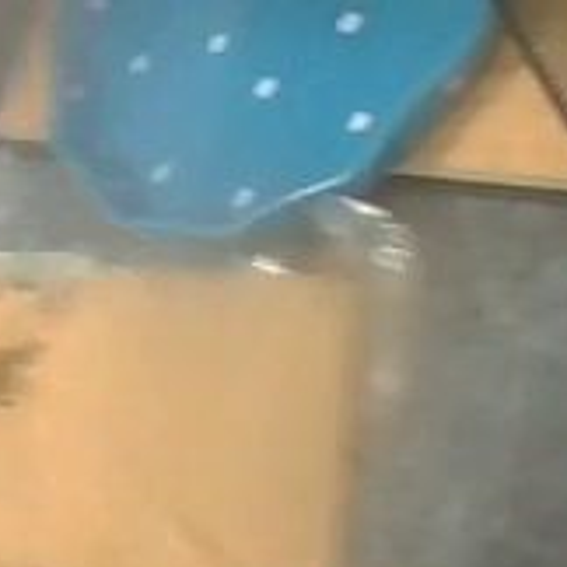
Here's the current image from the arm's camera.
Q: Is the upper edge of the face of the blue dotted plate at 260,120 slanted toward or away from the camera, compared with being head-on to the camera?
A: away
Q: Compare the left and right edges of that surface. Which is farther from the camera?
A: left
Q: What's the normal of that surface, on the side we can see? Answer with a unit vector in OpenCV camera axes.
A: x=-0.55, y=-0.44, z=-0.71
